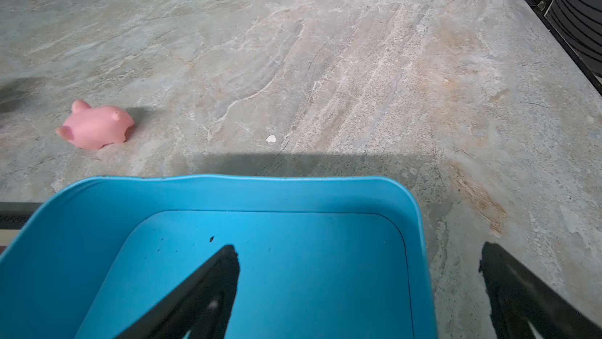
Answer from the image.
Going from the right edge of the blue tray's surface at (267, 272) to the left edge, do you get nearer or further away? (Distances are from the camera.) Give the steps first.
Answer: Normal (right, down, forward): x=-0.19, y=-0.47, z=-0.86
Result: further away
